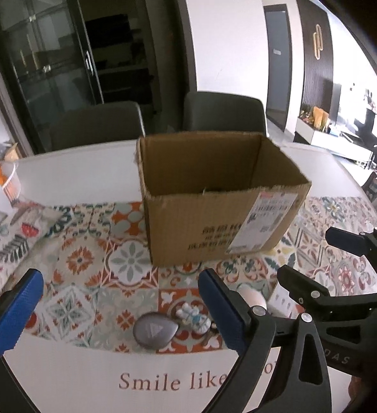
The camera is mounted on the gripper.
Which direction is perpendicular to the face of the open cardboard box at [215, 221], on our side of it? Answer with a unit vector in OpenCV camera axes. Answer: x=0.18, y=0.71, z=-0.68
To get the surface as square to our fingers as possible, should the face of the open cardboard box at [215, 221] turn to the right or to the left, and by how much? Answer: turn it to the right by 4 degrees
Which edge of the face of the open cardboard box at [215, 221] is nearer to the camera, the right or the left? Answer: the left edge
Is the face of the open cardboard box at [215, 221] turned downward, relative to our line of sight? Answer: yep
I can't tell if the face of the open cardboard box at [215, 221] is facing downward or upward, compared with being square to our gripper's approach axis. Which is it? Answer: downward
